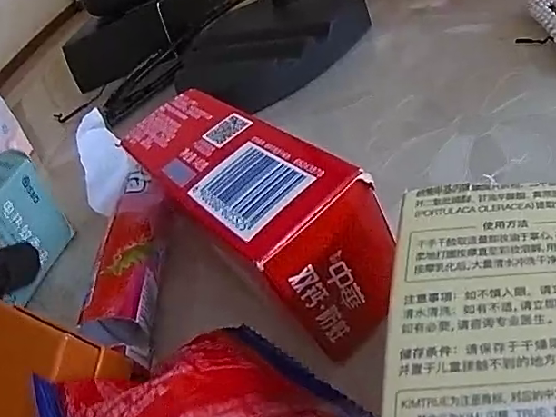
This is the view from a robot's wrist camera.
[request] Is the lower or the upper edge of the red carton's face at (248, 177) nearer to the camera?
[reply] the lower edge
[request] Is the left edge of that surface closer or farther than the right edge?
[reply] farther
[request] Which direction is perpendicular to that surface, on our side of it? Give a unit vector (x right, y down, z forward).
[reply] (-0.39, -0.70, -0.60)
